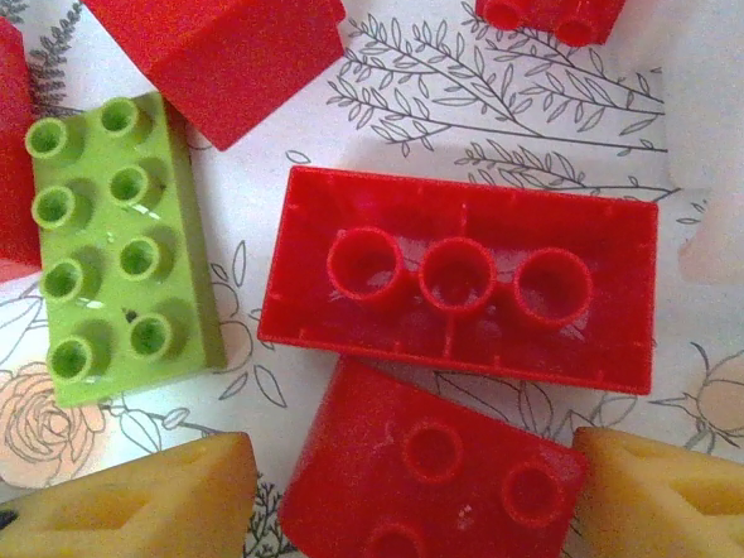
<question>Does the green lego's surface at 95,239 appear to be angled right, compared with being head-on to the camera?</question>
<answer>No.</answer>
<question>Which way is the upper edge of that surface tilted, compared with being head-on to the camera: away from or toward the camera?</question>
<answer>Away.</answer>
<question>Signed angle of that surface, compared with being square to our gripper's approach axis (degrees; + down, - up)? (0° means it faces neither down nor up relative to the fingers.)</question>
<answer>-37</answer>
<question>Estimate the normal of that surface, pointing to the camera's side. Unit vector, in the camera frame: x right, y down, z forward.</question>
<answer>[-0.15, -0.18, -0.97]</answer>
